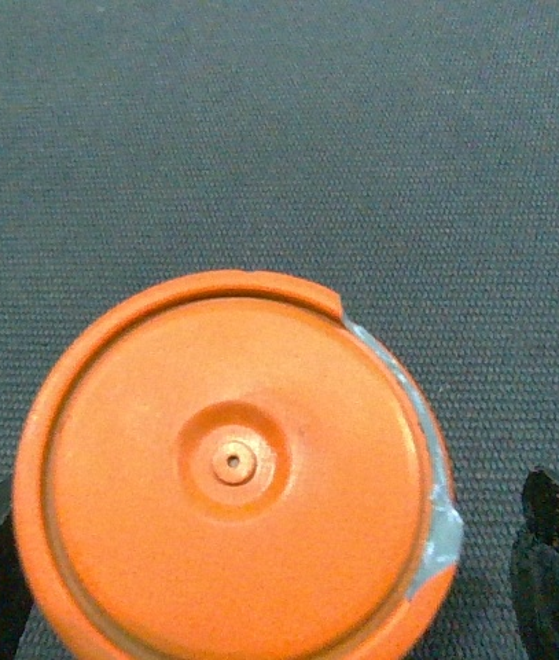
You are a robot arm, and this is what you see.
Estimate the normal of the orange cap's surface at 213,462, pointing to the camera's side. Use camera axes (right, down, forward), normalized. x=0.11, y=-0.28, z=-0.95
